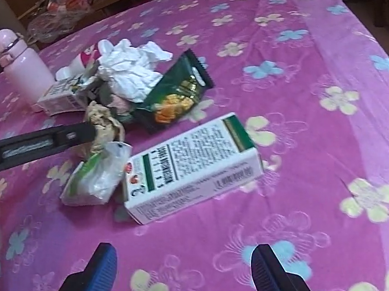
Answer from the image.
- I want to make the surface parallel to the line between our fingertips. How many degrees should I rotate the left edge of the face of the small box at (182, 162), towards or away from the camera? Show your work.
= Normal (right, down, forward): [-0.33, -0.65, -0.69]
Line between the fingertips: [1.00, 0.01, 0.05]
Result: Turn it towards the camera by 22 deg.
